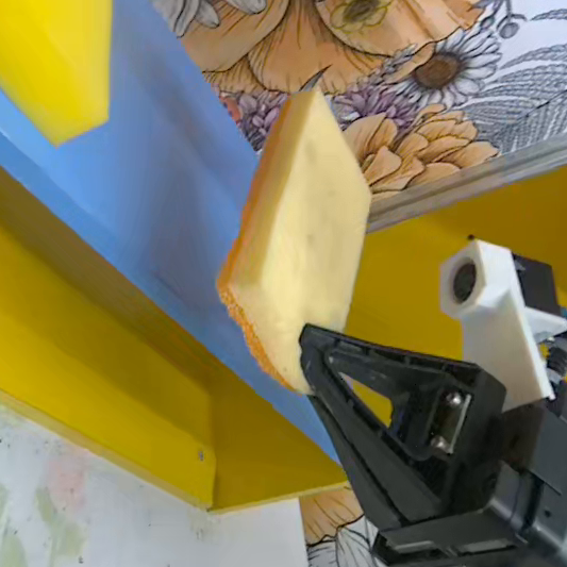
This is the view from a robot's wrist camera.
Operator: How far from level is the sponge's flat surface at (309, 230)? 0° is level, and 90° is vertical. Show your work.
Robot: Normal (right, down, forward): (0.86, -0.07, -0.50)
Up: (0.92, -0.30, -0.26)
Result: 19 degrees
